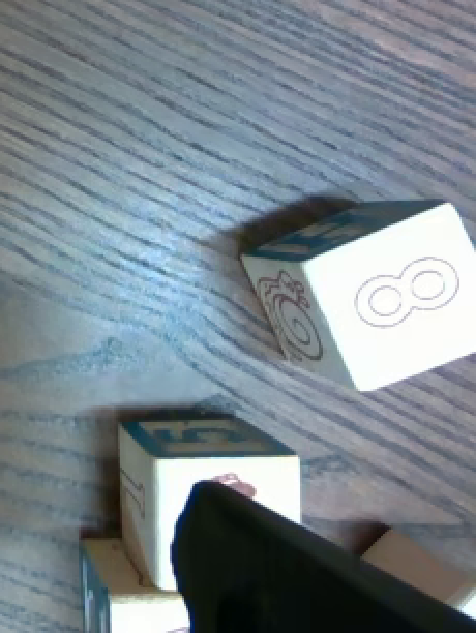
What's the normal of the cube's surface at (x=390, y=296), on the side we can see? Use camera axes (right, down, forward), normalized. x=0.33, y=0.12, z=-0.94
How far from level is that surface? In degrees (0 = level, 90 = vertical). 4 degrees
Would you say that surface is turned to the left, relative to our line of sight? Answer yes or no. no
